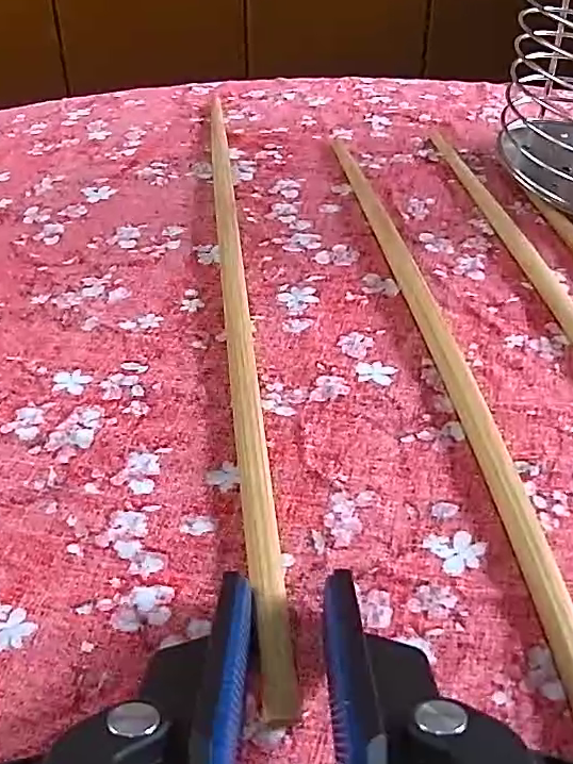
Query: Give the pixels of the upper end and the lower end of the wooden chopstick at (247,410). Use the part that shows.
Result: (216,95) and (286,725)
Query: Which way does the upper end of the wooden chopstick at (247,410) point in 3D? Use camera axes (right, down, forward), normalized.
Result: x=-0.12, y=-0.72, z=0.68
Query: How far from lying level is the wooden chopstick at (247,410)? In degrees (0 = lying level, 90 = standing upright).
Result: 1°
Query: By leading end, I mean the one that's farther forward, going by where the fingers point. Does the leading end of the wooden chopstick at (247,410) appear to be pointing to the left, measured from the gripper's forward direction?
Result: yes
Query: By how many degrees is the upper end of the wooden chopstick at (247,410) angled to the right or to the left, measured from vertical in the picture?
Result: left by 6°
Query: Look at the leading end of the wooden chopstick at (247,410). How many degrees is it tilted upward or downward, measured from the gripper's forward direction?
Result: up by 35°
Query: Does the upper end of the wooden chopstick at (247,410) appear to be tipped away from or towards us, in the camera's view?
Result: away
